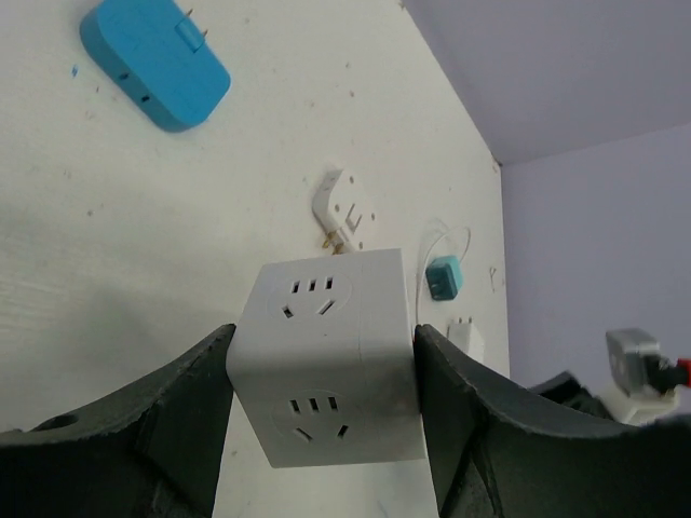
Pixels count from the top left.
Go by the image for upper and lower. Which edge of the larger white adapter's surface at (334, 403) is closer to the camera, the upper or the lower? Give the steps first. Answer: Normal (right, down, forward): [-0.04, 0.53, -0.85]
Result: upper
